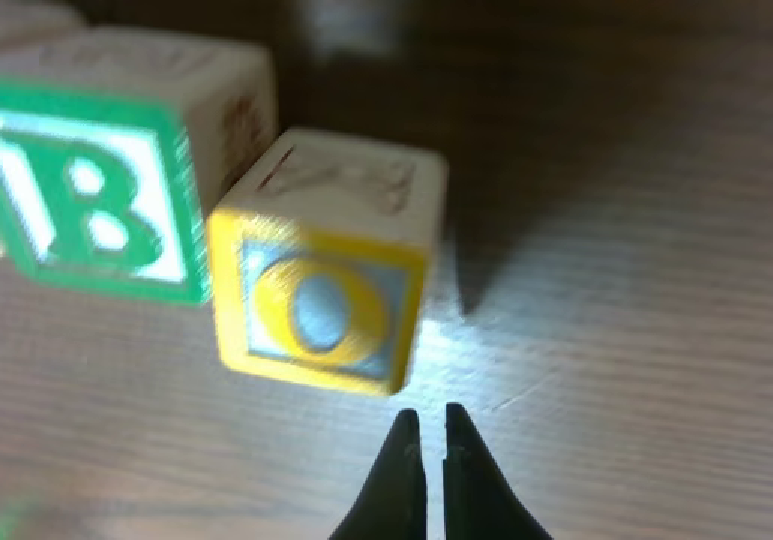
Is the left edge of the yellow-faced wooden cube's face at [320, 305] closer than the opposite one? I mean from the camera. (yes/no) No.
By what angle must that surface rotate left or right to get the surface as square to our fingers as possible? Turn it right by 7°.
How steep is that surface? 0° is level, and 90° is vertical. 3°.
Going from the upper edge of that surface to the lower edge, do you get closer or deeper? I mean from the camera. Deeper.
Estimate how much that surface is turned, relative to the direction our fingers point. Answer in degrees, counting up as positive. -7
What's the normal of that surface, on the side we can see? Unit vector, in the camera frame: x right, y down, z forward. (-0.18, 0.52, -0.83)
